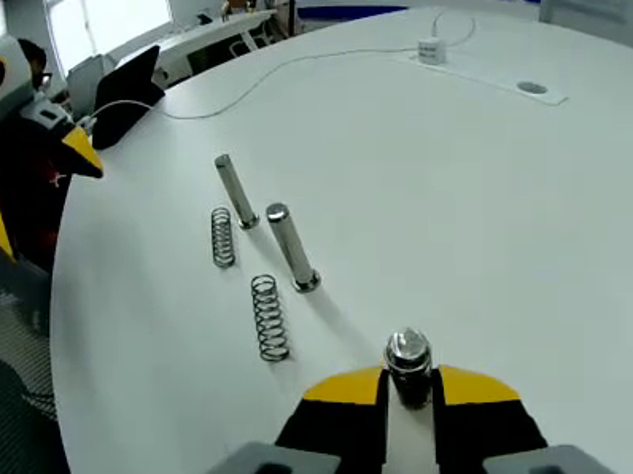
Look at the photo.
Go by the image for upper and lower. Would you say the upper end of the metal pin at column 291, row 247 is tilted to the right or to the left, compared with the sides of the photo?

Left.

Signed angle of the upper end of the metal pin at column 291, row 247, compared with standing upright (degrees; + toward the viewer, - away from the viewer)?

1

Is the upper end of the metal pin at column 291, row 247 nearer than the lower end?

Yes.

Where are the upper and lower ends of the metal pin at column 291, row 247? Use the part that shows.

column 273, row 204 and column 311, row 290

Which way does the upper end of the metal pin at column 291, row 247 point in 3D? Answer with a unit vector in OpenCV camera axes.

(-0.24, -0.69, -0.69)

